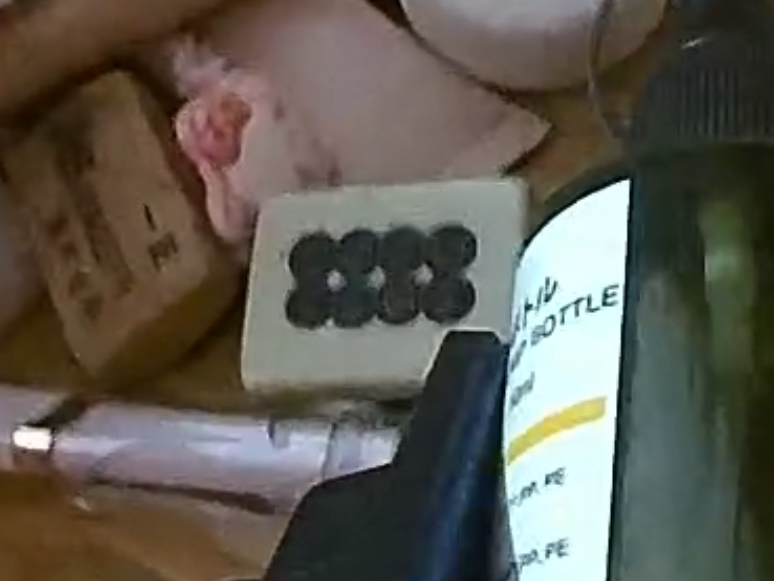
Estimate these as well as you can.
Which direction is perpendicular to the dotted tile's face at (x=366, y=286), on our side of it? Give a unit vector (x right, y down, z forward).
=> (-0.32, -0.42, -0.85)
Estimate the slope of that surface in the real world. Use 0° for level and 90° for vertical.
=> 9 degrees
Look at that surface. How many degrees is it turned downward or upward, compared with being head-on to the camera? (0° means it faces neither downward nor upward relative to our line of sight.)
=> 27 degrees up
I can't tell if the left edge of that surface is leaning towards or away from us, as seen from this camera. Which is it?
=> away
